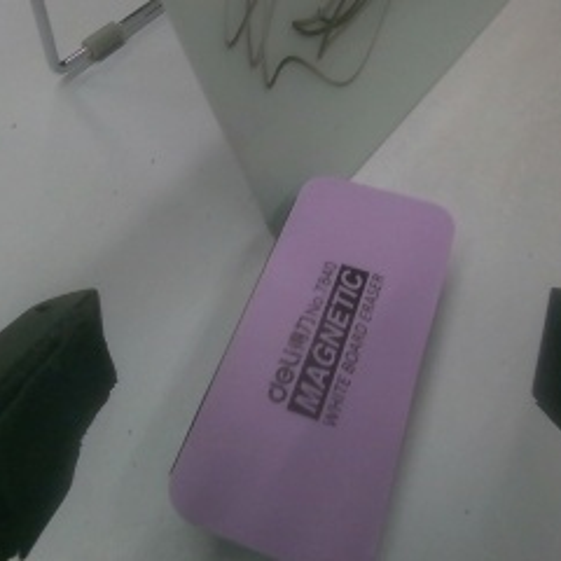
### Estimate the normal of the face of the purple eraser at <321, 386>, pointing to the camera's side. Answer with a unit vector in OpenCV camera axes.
[0.00, -0.49, -0.87]

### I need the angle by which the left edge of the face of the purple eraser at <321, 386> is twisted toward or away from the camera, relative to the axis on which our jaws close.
away from the camera by 1 degree

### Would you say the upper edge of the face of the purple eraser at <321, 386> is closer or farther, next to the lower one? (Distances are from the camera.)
farther

